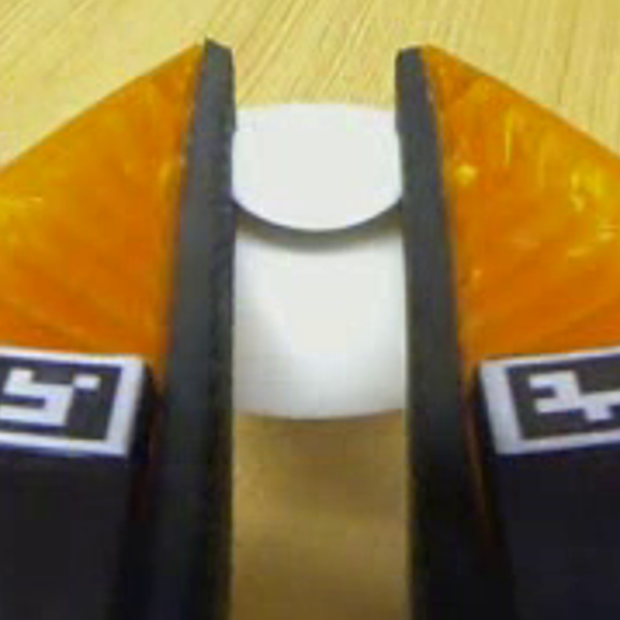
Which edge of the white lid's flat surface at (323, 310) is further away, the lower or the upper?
upper

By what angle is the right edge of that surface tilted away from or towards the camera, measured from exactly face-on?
3 degrees towards

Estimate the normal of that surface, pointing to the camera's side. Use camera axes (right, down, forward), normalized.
[-0.06, -0.44, -0.90]

